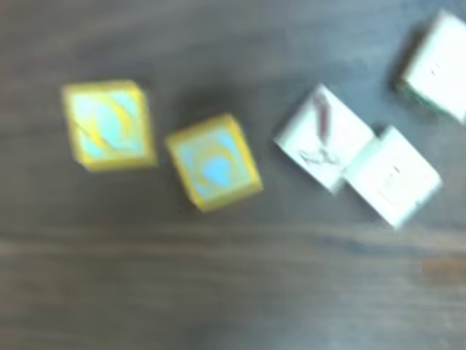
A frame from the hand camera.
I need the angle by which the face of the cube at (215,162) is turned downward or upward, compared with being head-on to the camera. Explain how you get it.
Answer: Normal (right, down, forward): x=-0.05, y=0.11, z=-0.99
Result: downward by 5°
